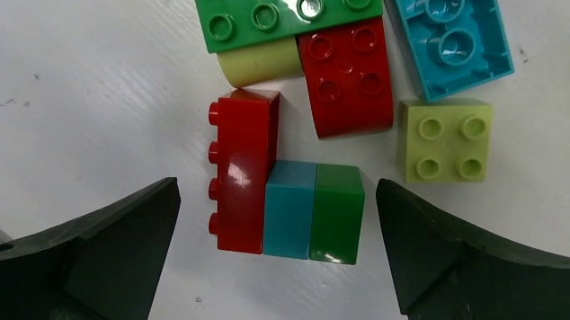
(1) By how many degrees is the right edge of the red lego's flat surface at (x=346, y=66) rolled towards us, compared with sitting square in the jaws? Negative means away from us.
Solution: 5
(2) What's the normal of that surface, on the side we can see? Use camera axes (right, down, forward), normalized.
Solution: x=-0.12, y=0.38, z=-0.92
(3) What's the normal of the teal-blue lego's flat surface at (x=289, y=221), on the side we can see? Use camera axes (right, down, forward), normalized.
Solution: x=-0.10, y=0.31, z=-0.95
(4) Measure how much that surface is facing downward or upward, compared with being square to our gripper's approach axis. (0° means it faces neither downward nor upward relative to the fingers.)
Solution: Up by 35 degrees.
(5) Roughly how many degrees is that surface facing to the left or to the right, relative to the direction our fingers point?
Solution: Left by 6 degrees.
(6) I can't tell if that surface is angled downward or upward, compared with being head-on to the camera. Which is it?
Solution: Down.
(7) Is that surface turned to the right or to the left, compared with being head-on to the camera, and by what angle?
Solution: Left by 6 degrees.
